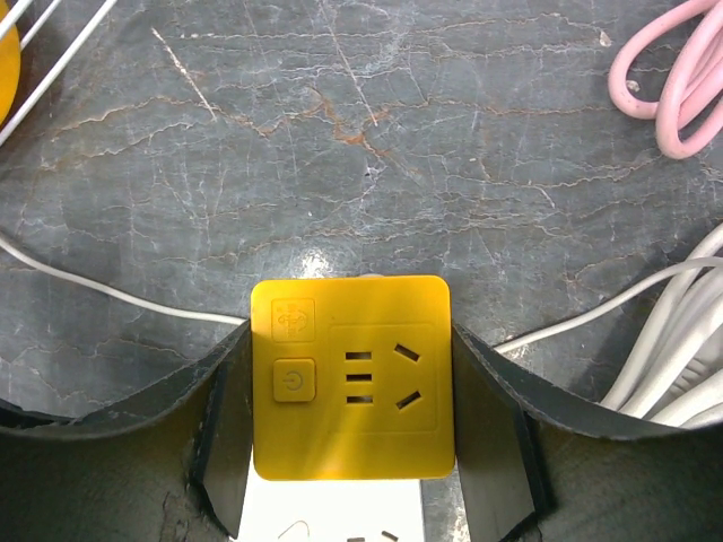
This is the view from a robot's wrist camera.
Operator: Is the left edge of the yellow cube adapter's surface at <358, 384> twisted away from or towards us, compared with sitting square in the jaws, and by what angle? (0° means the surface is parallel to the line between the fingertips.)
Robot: 2 degrees away.
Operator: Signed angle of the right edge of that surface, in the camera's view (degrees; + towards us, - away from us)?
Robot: 2
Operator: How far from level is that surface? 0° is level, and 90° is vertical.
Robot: 8 degrees.
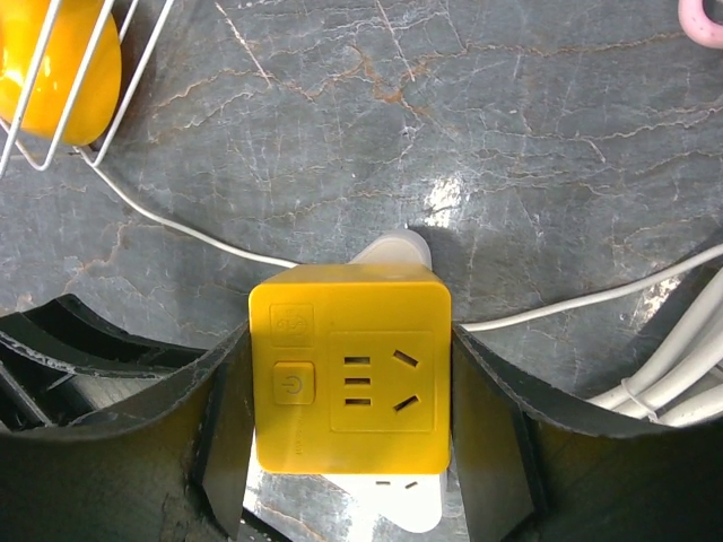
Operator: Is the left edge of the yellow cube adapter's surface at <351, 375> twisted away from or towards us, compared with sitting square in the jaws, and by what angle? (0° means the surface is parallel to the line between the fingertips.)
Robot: 4 degrees away.
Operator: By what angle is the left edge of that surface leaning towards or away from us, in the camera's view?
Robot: 5 degrees away.
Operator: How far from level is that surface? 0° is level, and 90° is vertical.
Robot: 24 degrees.
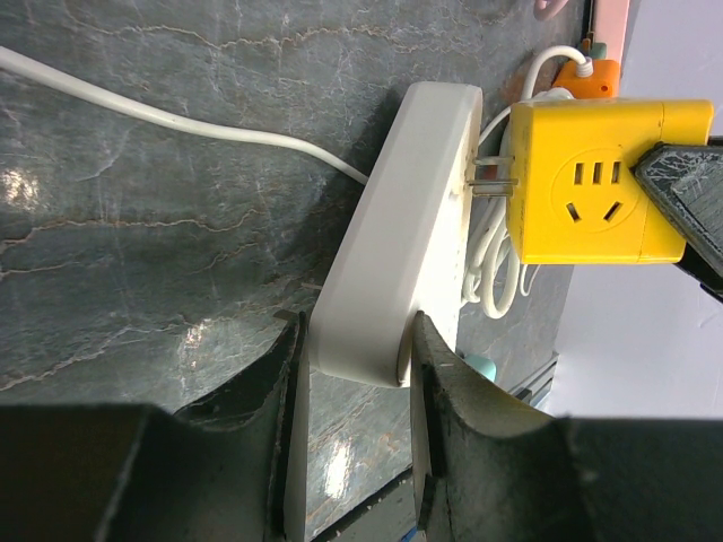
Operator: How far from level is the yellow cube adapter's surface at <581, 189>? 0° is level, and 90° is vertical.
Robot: 66 degrees.
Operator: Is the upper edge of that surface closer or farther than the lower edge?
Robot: Closer.
